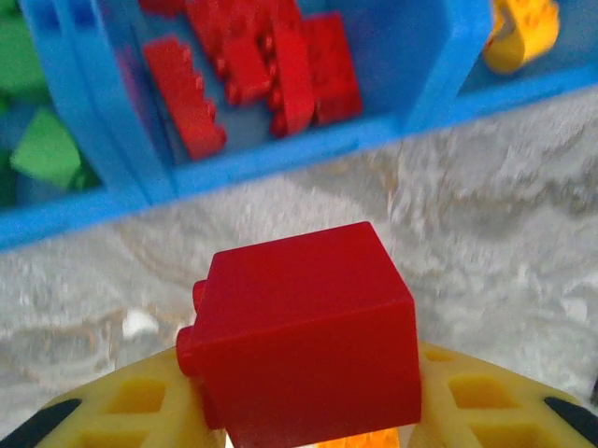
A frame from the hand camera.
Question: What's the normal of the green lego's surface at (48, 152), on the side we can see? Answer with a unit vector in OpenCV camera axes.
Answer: (0.21, 0.06, -0.98)

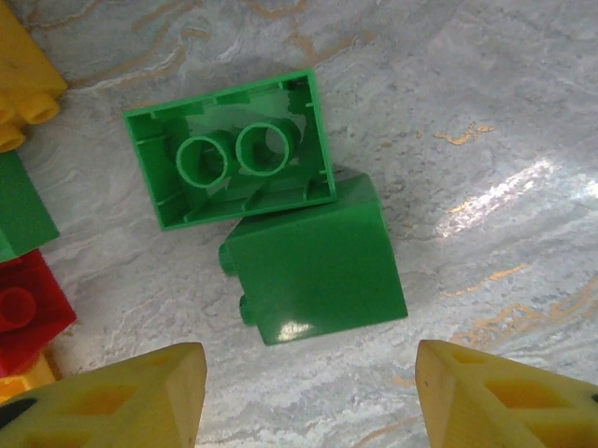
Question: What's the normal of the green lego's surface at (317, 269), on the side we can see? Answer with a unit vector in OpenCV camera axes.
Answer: (-0.10, 0.31, -0.95)

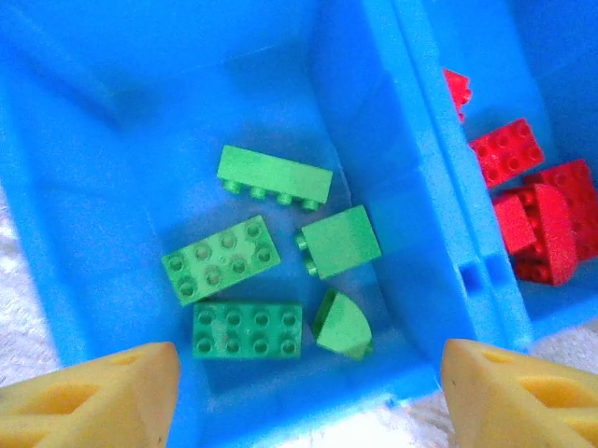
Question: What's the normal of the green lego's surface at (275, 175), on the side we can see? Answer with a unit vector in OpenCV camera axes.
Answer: (0.07, -0.03, -1.00)

